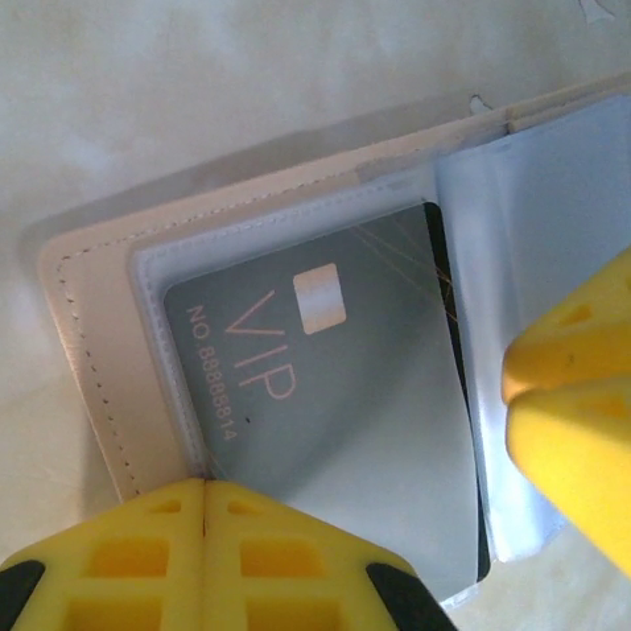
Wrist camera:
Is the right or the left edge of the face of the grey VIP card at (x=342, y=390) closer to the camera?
the left edge

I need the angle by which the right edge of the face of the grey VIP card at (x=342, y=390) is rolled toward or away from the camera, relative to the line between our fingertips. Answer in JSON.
{"direction": "away", "degrees": 23}

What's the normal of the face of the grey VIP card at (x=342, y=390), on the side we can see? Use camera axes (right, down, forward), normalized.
[0.57, 0.06, -0.82]

